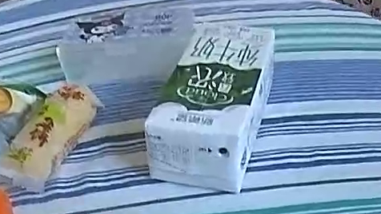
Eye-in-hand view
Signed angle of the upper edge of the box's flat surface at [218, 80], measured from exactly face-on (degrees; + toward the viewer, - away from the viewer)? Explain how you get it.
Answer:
Normal (right, down, forward): [-0.02, -0.80, -0.60]
Result: -56
